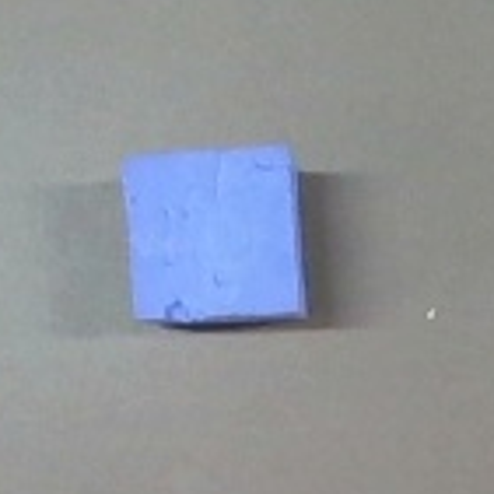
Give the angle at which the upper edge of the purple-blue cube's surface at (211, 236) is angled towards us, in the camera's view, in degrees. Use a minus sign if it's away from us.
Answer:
-4
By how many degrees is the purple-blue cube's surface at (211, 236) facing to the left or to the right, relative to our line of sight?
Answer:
6 degrees left
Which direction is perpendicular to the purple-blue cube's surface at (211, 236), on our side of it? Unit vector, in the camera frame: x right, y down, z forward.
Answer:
x=-0.09, y=-0.06, z=-0.99
